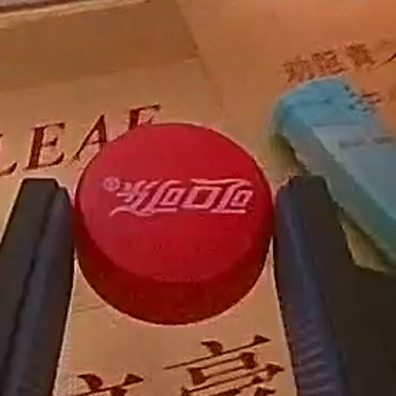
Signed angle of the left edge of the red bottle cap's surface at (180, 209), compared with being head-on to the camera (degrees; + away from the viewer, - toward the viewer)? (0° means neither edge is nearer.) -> -2
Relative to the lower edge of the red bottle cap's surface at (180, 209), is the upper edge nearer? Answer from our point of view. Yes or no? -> No
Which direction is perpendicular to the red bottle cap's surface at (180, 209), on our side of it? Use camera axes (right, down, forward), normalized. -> [0.05, -0.43, -0.90]
